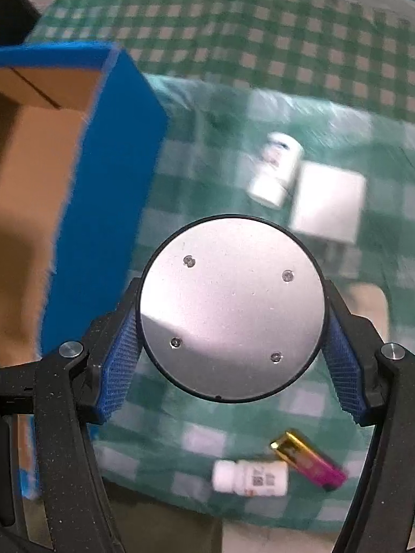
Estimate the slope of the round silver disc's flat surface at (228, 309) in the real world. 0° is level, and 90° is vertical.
5°
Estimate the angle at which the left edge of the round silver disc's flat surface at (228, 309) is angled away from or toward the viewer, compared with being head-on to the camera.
Away from the viewer by 2°
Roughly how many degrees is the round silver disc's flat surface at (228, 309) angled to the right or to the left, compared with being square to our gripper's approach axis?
To the left by 2°
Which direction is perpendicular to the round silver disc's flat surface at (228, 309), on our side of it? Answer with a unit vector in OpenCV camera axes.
x=-0.10, y=-0.02, z=-0.99
